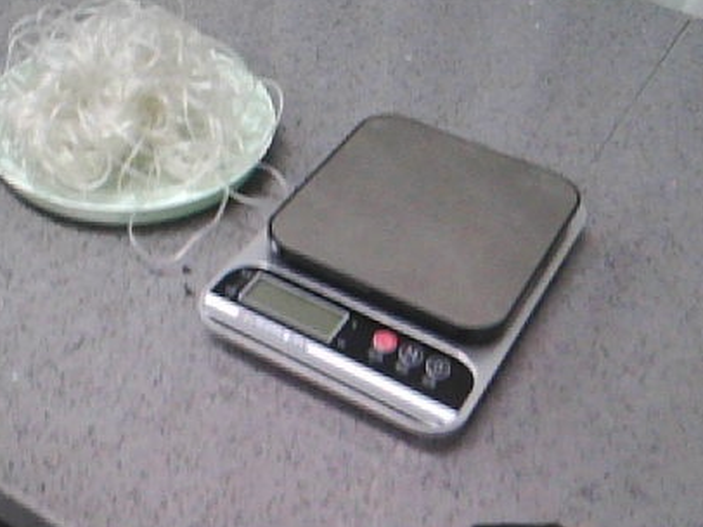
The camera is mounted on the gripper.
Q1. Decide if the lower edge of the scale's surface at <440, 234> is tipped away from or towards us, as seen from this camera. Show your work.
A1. Normal (right, down, forward): [0.11, -0.71, -0.69]
Result: Towards us.

